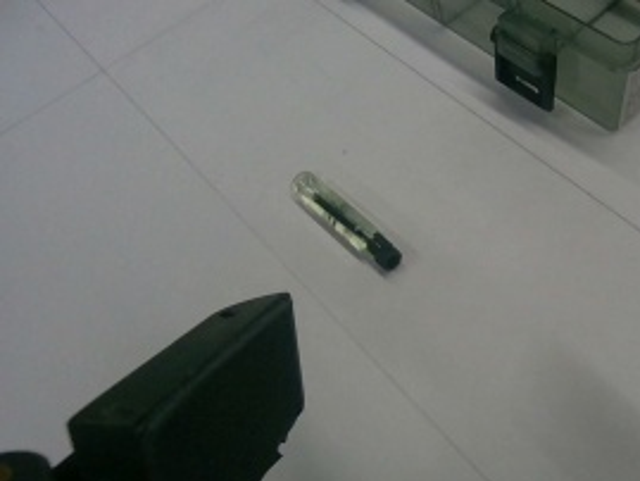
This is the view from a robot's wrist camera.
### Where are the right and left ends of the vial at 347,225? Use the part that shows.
395,268 and 295,178

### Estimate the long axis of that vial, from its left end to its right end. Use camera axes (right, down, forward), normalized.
(0.54, 0.54, -0.65)

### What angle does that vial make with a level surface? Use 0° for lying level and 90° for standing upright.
3 degrees.

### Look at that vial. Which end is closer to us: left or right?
Right.

